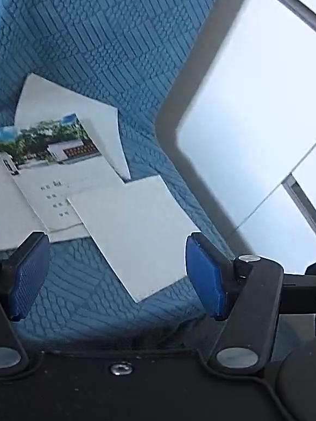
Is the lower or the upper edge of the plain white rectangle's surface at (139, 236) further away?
Upper
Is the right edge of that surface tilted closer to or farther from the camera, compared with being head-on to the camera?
Farther
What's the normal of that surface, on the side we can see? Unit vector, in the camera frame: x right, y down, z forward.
x=0.49, y=-0.60, z=-0.63
